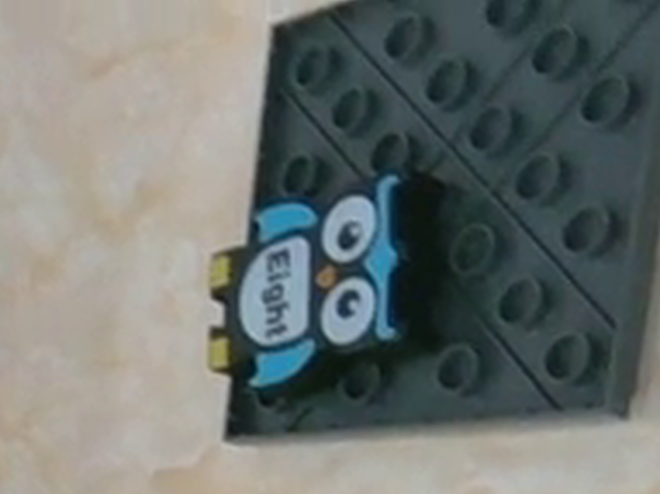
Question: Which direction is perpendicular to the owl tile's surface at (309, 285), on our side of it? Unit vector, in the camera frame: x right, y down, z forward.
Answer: (-0.61, -0.25, -0.75)

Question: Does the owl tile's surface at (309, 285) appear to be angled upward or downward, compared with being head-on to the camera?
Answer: upward

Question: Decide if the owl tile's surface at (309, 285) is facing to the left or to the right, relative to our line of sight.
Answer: to the left

